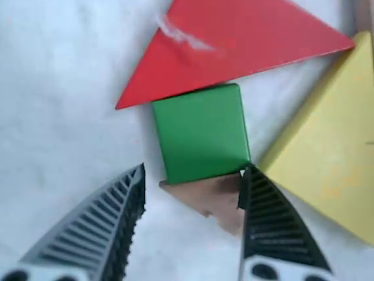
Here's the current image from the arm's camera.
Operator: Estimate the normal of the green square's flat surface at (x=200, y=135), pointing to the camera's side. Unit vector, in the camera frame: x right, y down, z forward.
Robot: [0.04, 0.23, -0.97]
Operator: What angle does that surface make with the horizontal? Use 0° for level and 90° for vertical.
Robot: 2 deg
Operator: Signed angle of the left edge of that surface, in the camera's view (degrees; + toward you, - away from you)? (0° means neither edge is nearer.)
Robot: 5
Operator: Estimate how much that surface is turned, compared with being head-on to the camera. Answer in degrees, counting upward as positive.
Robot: -12
